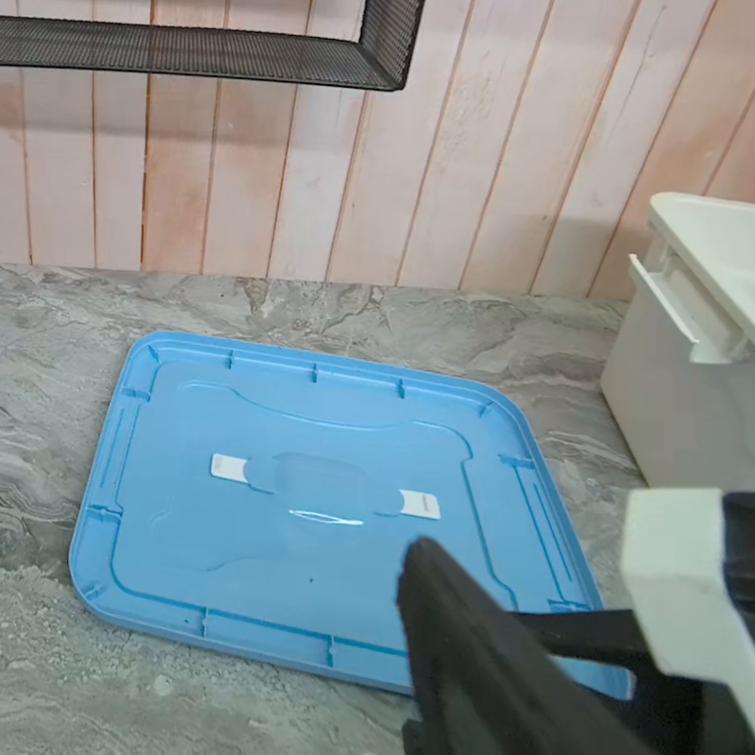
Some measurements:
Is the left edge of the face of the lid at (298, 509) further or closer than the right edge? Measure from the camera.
closer
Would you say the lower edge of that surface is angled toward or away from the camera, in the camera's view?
toward
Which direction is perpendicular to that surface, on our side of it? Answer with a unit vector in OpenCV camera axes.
(0.25, -0.72, -0.65)
